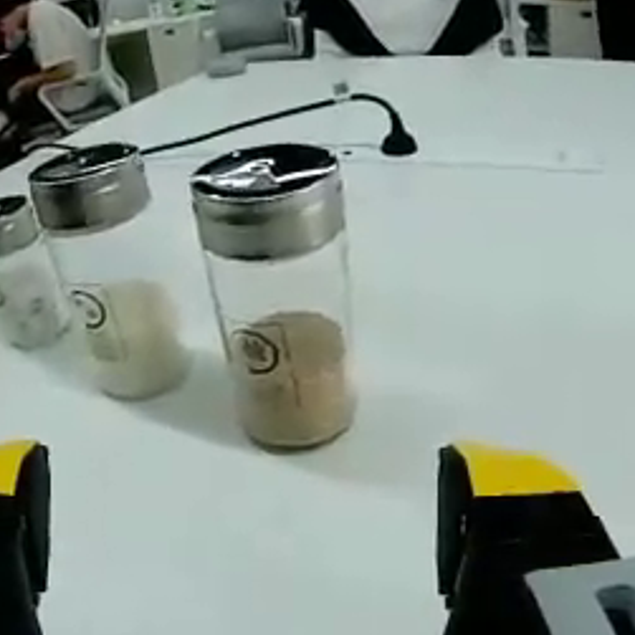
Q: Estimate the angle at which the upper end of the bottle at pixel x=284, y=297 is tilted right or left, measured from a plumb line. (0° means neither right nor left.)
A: 0°.
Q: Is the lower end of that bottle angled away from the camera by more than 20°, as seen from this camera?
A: Yes.
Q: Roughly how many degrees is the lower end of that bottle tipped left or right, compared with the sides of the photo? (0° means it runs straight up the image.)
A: 8° right.
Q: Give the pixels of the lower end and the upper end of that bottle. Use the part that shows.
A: x=304, y=448 and x=263, y=147
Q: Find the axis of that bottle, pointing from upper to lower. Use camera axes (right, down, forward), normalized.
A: x=0.08, y=0.81, z=0.58
